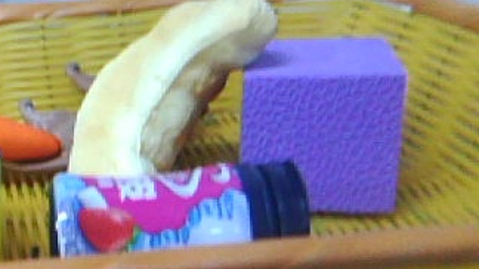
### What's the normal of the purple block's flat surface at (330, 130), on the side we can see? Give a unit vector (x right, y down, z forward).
(-0.04, 0.34, -0.94)

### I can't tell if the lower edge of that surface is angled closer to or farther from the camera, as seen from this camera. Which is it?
Farther

